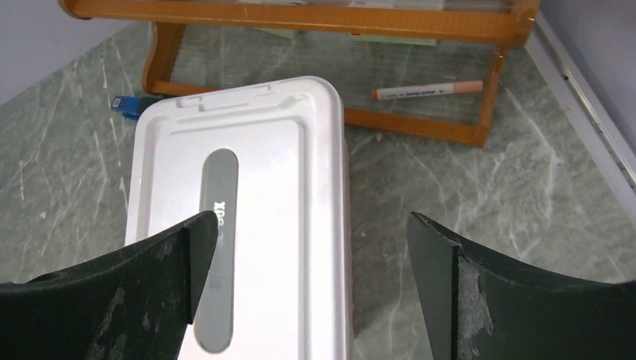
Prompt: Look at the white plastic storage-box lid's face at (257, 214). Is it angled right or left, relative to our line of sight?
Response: left

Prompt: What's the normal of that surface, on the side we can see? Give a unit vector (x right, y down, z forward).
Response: x=-0.32, y=-0.16, z=-0.93

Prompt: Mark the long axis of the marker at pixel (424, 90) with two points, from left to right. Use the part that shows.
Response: (372, 95) and (482, 85)

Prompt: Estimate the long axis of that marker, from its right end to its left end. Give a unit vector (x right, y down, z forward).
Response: x=-0.95, y=0.02, z=0.30

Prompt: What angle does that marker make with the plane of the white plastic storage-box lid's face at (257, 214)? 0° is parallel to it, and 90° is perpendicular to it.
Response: 1 degree

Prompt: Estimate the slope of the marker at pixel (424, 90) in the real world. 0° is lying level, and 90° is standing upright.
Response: 1 degree

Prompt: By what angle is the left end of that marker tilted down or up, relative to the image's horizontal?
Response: down by 5 degrees

